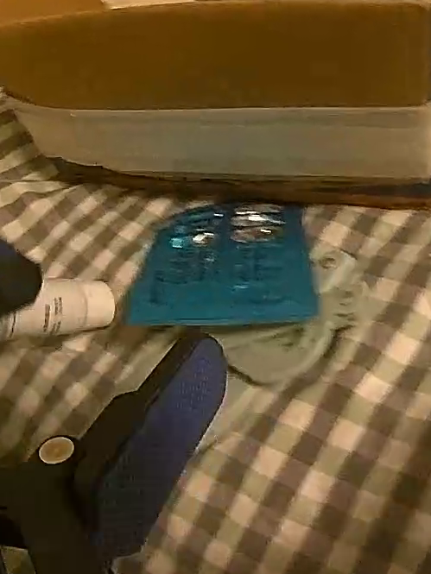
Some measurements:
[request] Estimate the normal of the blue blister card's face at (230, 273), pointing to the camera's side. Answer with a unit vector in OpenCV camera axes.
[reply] (-0.17, -0.76, -0.63)
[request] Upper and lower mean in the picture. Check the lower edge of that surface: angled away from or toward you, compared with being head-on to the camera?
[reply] Toward me.
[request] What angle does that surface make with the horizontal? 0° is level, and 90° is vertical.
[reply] 22°.
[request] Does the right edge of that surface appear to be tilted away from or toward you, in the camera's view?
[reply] Toward me.
